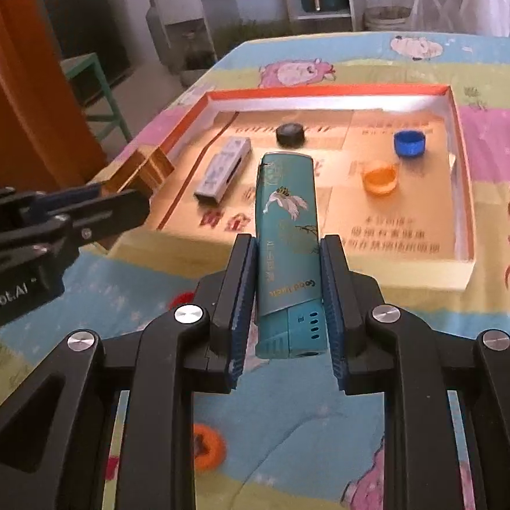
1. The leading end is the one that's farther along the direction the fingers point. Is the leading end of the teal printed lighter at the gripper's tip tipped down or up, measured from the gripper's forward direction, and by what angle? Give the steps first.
Ends: upper column 282, row 151; lower column 295, row 358
Axis, lower to upper (right, down, forward): (0.00, -0.87, 0.50)
Fingers: (0.09, -0.52, 0.85)
Result: 29° up
